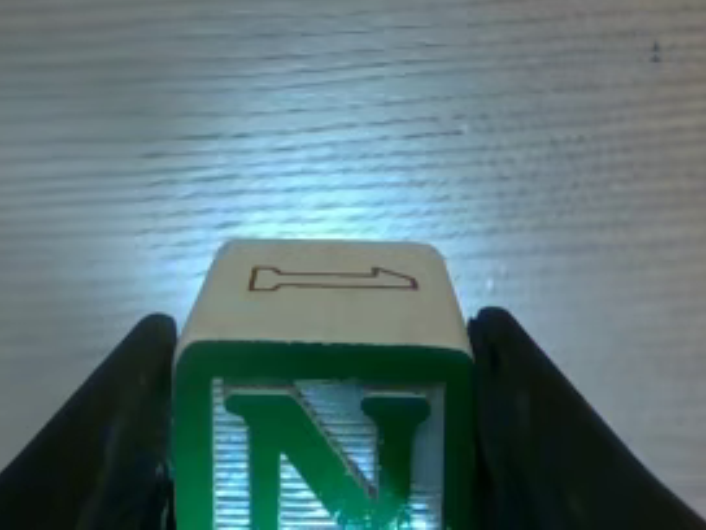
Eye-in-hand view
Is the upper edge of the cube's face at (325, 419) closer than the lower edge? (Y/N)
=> Y
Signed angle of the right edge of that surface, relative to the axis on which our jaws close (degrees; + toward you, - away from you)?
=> 1
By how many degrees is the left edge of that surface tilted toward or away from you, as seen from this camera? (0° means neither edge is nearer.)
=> 0°.
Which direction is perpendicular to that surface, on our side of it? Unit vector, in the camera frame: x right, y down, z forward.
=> x=0.04, y=0.28, z=-0.96
